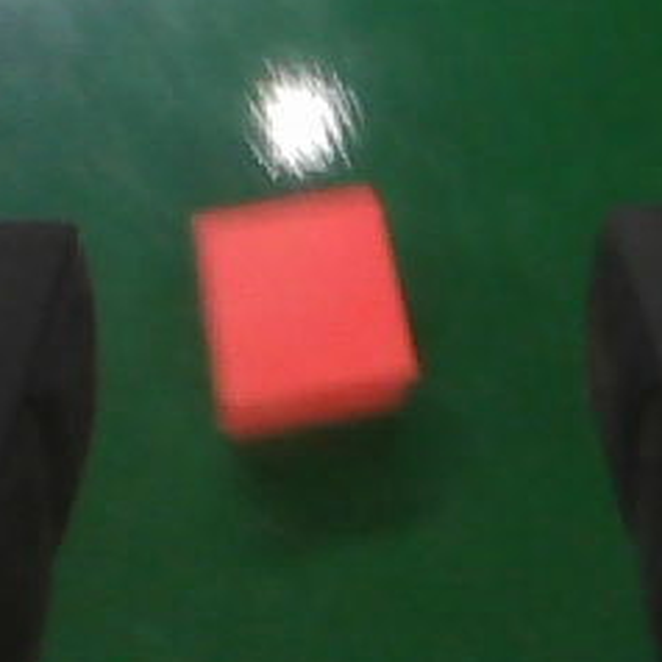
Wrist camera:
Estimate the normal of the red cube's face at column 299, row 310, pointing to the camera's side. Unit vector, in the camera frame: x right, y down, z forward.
x=0.01, y=-0.28, z=-0.96
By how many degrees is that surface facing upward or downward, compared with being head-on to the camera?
Upward by 17°
